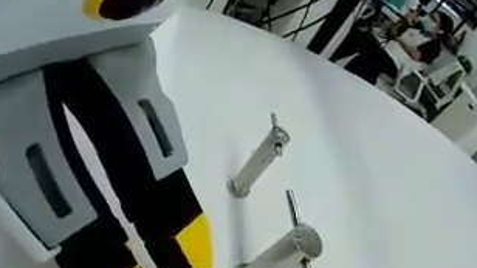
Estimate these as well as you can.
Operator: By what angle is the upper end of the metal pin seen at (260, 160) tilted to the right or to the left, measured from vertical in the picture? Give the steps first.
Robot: Ends: upper (287, 125); lower (232, 195)
Result: 39° to the right
